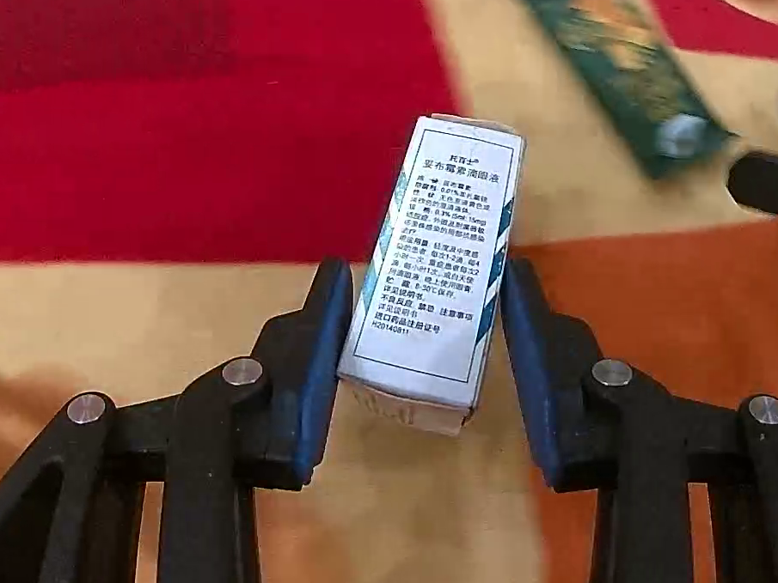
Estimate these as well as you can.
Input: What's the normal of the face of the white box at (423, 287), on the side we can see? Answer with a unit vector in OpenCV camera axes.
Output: (-0.06, -0.31, -0.95)
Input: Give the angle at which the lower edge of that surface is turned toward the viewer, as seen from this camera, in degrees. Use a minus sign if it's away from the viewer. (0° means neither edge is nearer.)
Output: 19
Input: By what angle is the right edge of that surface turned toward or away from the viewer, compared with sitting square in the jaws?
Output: Toward the viewer by 1 degree.
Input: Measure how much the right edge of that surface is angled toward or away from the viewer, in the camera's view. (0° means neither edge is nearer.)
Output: 0 degrees.
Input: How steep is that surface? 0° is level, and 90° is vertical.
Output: 13 degrees.
